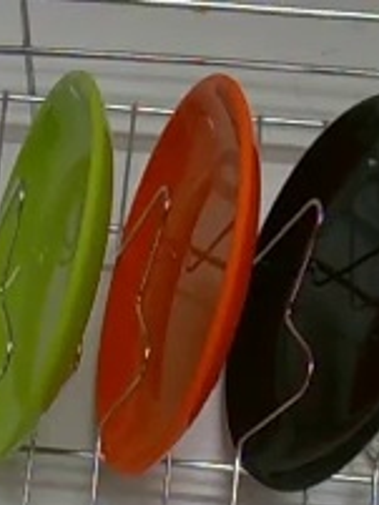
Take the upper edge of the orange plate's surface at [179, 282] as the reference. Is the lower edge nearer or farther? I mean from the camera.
Nearer.
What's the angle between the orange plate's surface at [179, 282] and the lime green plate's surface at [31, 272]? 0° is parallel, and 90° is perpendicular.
5°.
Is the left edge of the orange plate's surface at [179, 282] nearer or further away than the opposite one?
Further away.
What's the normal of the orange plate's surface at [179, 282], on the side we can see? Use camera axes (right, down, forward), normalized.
(-0.91, -0.25, -0.34)
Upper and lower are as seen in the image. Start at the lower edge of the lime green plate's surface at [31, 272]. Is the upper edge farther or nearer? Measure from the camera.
Farther.
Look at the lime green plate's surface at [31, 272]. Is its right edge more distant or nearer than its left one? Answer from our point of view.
Nearer.
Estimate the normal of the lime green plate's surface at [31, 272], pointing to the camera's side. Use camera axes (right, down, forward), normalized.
(-0.87, -0.29, -0.40)
